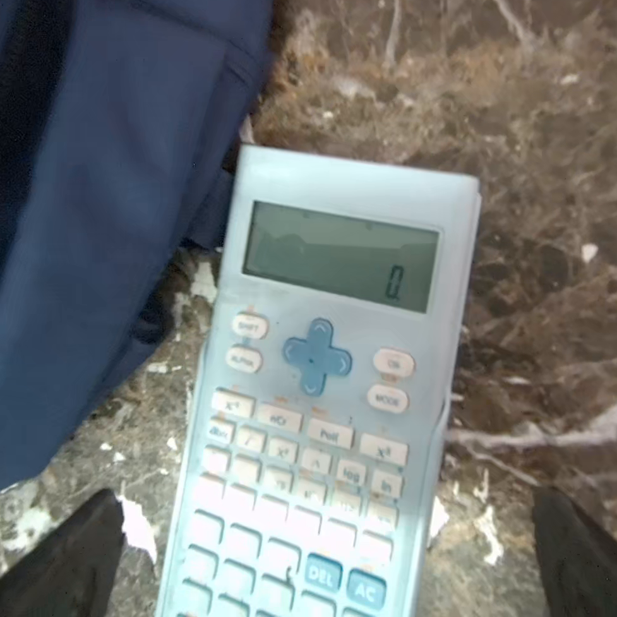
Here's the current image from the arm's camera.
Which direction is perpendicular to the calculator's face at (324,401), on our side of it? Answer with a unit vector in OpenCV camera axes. [-0.27, 0.08, -0.96]
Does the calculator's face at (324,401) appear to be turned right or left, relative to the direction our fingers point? Left
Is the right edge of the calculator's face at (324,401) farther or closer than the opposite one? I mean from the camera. Closer
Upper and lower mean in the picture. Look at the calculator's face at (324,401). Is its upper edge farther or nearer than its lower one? Nearer
